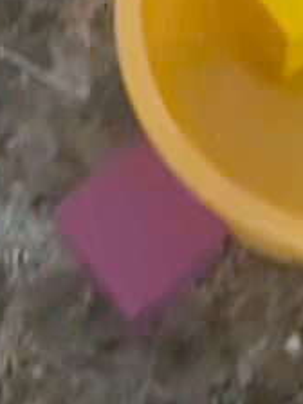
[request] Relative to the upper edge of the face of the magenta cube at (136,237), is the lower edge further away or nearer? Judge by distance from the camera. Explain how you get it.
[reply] Normal (right, down, forward): [-0.03, -0.20, -0.98]
Result: nearer
